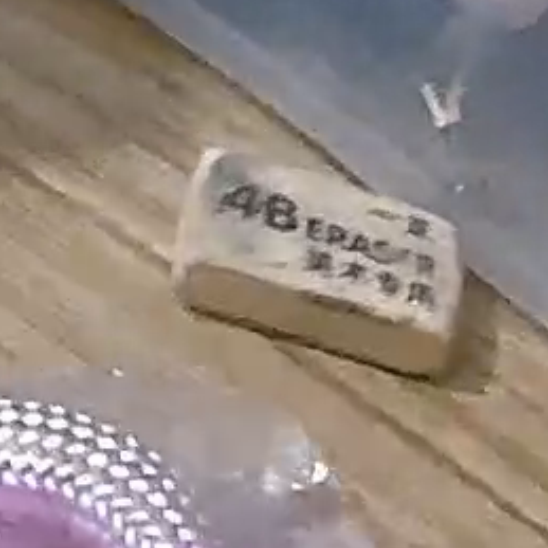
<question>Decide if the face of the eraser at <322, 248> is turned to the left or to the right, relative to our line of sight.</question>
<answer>to the right</answer>
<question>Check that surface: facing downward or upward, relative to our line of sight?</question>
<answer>upward</answer>
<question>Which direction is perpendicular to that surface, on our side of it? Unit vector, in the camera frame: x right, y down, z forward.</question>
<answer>x=0.33, y=-0.63, z=-0.71</answer>
